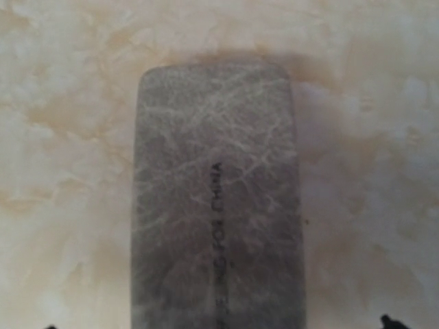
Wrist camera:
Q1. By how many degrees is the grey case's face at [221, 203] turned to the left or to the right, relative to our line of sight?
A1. 4 degrees left

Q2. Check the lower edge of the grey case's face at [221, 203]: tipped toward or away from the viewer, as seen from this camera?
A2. toward

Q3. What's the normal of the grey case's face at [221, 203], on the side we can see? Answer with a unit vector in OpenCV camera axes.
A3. x=-0.07, y=-0.25, z=-0.97

